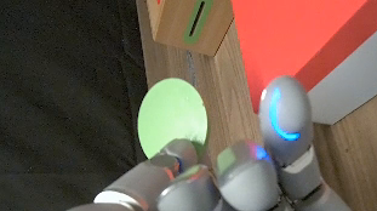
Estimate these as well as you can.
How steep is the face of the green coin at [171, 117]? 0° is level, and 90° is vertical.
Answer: 47°.
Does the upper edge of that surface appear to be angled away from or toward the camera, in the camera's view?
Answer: Away.
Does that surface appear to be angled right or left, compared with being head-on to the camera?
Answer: Left.
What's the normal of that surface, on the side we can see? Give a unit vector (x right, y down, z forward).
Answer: (-0.36, -0.30, -0.88)
